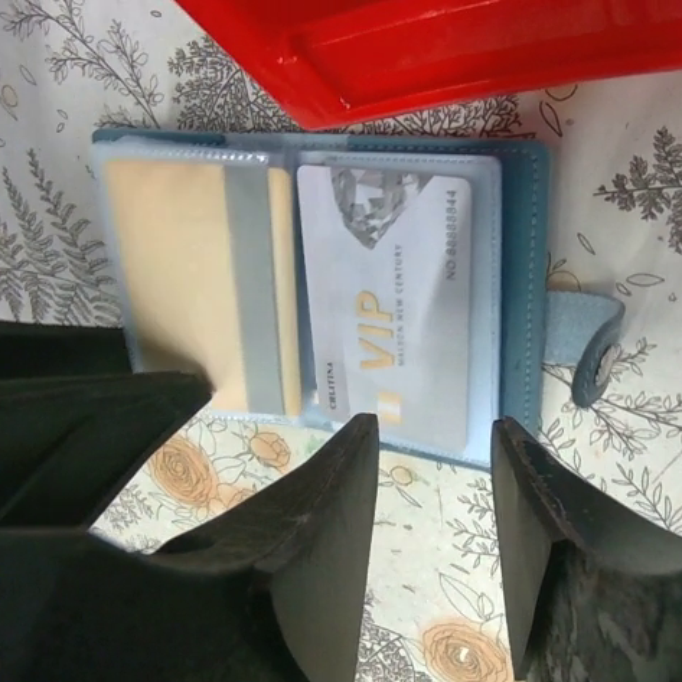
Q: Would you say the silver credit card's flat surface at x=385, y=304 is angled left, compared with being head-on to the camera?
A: yes
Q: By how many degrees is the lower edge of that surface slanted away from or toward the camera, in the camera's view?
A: away from the camera by 22 degrees
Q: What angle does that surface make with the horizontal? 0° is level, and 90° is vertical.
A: 1 degree
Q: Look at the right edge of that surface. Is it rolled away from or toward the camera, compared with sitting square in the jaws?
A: toward the camera
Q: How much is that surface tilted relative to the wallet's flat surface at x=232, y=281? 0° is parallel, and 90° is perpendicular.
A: 8 degrees
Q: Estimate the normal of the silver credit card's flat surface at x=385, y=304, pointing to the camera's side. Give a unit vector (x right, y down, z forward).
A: [-0.52, 0.38, -0.76]
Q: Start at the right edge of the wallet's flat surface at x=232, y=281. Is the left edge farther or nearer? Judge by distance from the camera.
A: farther
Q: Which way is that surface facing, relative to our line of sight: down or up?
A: down
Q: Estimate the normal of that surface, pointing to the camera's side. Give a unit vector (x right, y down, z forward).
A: [-0.41, 0.36, -0.84]
